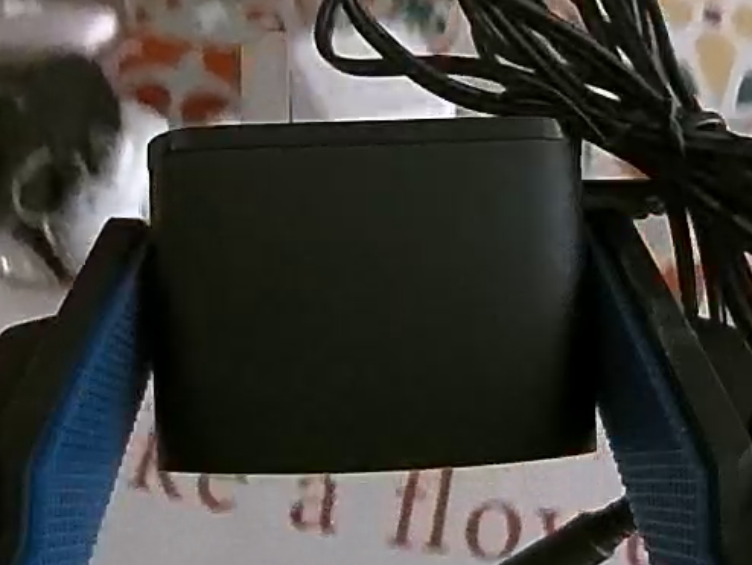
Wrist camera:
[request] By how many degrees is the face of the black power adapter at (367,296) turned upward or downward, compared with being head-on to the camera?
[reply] 2 degrees downward.
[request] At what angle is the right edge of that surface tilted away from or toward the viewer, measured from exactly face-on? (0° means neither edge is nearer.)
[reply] 0 degrees.
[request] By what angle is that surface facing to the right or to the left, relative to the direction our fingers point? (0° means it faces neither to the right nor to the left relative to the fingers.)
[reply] 0 degrees.
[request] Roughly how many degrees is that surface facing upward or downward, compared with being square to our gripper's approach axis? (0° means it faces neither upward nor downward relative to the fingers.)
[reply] 31 degrees upward.
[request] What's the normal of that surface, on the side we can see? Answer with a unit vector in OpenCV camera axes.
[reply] (0.02, 0.02, -1.00)
